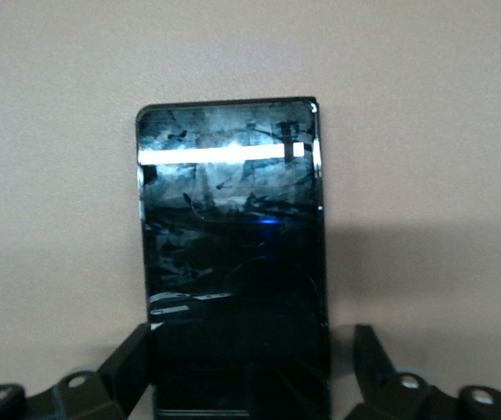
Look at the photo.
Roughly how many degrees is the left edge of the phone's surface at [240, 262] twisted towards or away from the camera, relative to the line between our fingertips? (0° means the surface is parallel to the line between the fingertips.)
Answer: away by 1°
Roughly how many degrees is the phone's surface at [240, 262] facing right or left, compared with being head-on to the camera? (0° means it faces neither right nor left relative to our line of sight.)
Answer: left by 7°
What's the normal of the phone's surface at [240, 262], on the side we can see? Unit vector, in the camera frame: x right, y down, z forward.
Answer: (-0.09, 0.03, -1.00)
